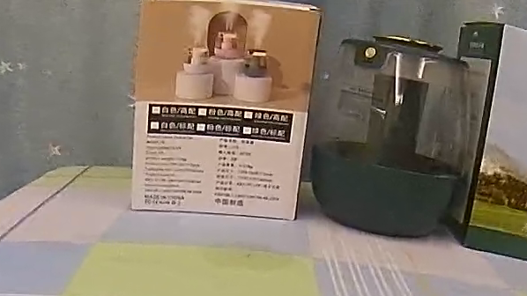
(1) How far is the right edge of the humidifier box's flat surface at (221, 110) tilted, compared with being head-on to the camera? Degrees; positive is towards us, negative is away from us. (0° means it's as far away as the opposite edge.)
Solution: 0
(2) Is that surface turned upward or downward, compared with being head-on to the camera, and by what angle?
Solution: 5 deg downward.
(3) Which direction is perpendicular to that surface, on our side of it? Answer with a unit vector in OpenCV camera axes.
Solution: [0.05, 0.14, -0.99]
